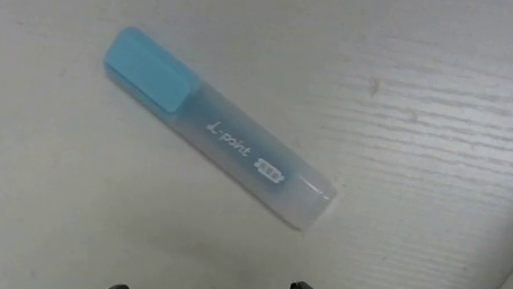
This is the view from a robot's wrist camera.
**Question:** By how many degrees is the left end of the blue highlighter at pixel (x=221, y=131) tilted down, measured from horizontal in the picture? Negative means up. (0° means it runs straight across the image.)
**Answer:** -39

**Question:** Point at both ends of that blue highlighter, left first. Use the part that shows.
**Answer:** (x=111, y=42) and (x=322, y=214)

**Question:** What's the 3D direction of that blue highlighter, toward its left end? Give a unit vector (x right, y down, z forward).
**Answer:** x=-0.78, y=-0.63, z=0.05

